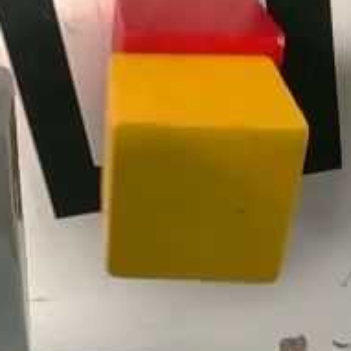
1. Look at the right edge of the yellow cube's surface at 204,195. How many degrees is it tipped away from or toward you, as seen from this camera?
away by 7°
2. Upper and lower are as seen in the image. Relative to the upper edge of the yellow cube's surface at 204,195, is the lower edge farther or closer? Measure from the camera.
farther
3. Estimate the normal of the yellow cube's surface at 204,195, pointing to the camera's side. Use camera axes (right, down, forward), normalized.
x=0.08, y=0.53, z=-0.85
